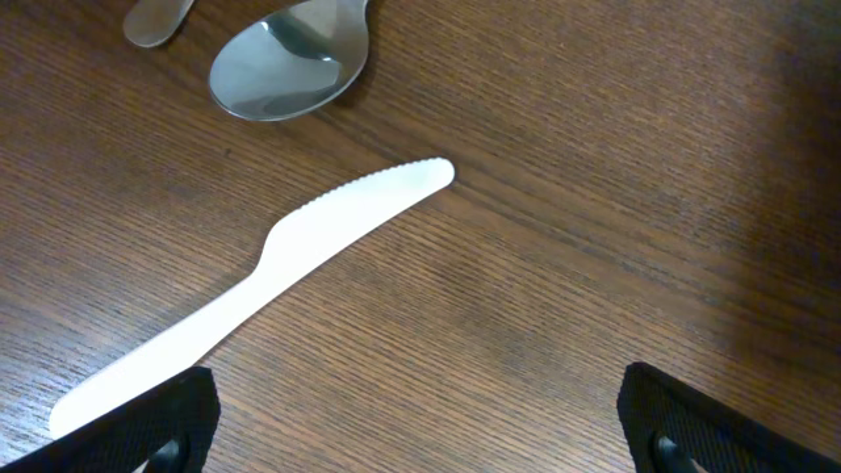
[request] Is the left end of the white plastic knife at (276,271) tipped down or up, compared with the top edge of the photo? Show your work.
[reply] Ends: left (53,438); right (440,148)
Result: down
